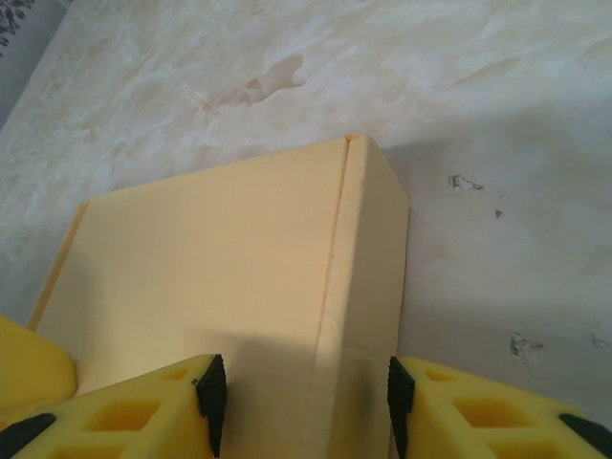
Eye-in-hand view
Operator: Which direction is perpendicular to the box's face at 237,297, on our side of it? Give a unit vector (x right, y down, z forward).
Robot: x=-0.51, y=-0.37, z=-0.78
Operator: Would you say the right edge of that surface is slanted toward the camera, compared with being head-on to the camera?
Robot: Yes
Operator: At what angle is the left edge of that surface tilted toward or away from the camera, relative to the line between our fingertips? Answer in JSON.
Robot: {"direction": "away", "degrees": 31}
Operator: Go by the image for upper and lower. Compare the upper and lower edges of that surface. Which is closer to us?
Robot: Lower
